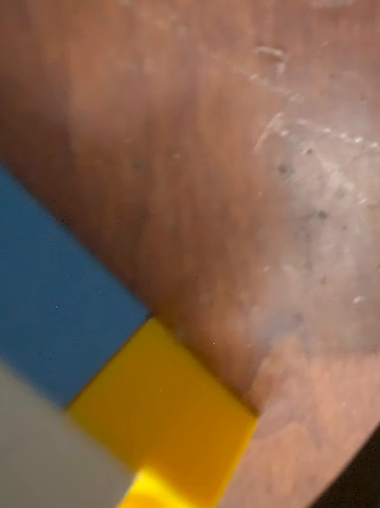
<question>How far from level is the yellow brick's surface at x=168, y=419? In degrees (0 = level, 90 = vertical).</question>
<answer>87 degrees</answer>
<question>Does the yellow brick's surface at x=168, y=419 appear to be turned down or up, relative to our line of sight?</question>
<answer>Up</answer>
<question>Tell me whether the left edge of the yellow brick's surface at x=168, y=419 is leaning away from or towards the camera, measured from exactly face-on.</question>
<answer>Towards</answer>
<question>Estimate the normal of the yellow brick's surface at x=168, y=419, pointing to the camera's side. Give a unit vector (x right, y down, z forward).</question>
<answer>[0.62, -0.33, -0.71]</answer>
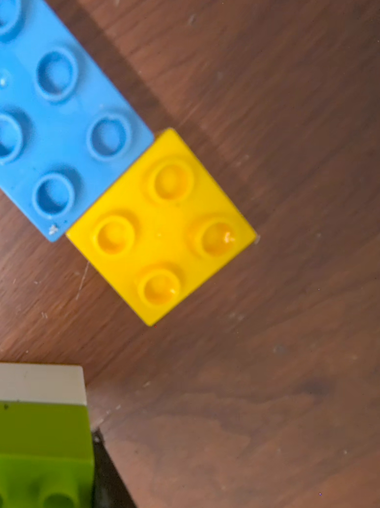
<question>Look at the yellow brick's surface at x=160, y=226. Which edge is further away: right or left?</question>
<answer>Right</answer>
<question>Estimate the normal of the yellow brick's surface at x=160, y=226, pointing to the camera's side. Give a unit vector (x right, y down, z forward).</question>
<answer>[0.36, 0.18, -0.92]</answer>
